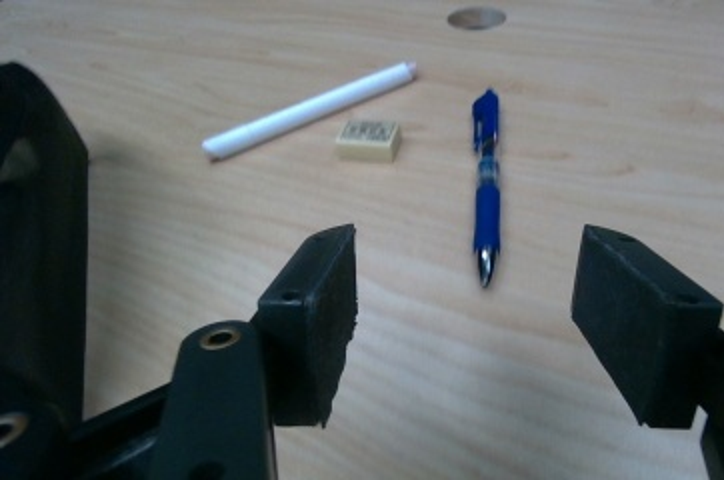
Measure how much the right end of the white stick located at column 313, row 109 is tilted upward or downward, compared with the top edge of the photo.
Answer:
23 deg upward
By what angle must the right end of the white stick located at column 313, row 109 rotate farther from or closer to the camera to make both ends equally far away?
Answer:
Turn it 16 deg closer to the camera
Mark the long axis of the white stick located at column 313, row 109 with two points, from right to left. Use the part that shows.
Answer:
column 415, row 66 and column 206, row 154
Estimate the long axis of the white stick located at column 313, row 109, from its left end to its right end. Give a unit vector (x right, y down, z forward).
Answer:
(0.85, -0.48, 0.22)
